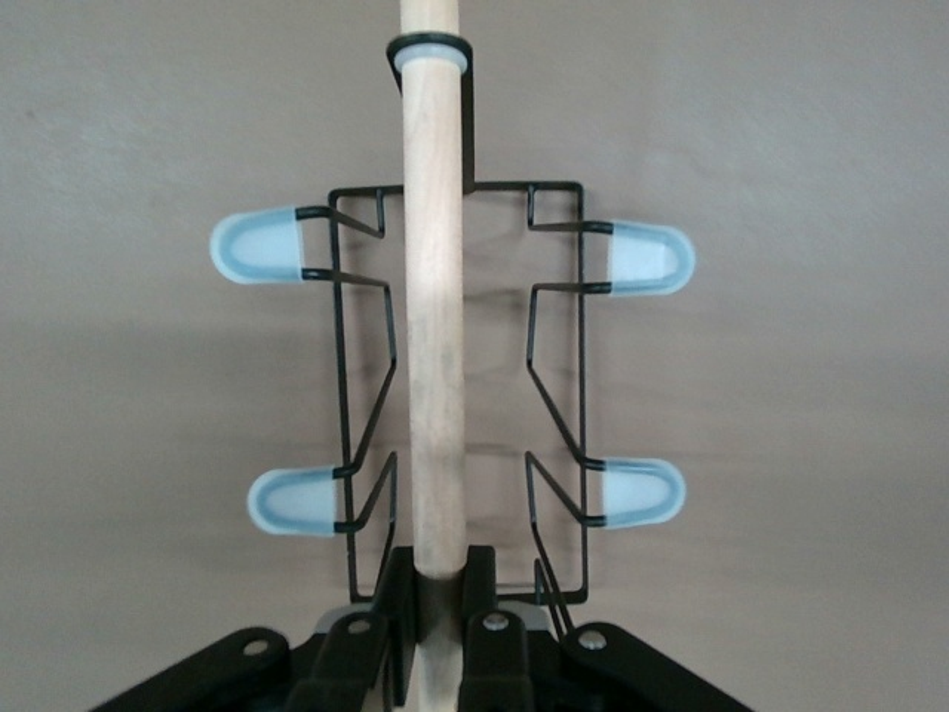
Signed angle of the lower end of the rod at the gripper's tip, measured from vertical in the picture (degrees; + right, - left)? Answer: 1
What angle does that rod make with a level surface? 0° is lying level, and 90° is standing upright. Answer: 3 degrees
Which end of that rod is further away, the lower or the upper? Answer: lower
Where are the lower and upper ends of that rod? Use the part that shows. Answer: (441,711) and (432,58)
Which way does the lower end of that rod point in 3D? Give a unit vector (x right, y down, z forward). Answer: [0.01, 0.99, 0.11]
